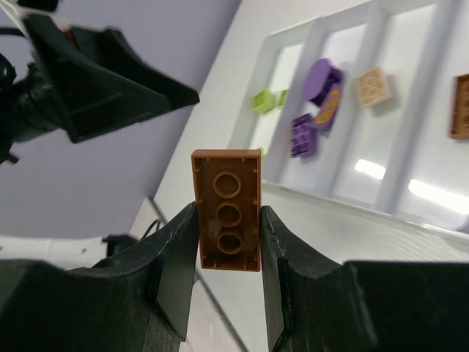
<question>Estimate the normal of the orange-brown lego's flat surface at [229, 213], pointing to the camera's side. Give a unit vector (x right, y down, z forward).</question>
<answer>x=-0.12, y=0.32, z=-0.94</answer>
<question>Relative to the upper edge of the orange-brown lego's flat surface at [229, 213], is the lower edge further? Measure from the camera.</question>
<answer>yes</answer>
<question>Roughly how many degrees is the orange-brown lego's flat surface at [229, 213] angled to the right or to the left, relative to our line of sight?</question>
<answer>9 degrees left</answer>
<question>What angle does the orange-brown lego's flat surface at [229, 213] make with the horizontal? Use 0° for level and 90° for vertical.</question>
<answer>58 degrees</answer>
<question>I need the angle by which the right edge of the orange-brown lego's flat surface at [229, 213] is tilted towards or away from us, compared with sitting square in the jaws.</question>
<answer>5 degrees towards</answer>
